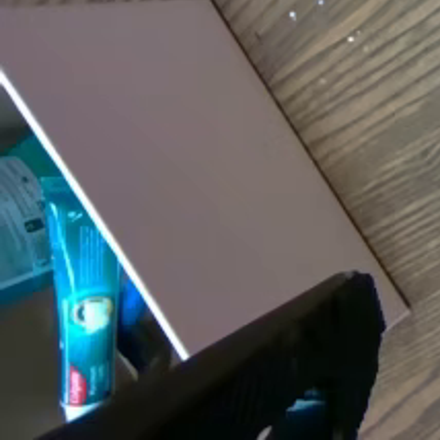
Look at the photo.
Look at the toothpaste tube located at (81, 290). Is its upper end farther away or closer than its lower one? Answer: closer
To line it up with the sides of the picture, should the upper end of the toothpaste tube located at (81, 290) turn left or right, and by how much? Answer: turn it 6 deg right
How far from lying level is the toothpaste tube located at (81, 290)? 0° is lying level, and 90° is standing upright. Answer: 5 deg
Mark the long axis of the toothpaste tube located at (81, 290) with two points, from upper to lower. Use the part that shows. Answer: (68, 174) and (93, 412)
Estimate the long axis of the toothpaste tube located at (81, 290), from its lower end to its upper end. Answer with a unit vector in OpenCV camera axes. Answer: x=-0.09, y=-0.89, z=-0.45
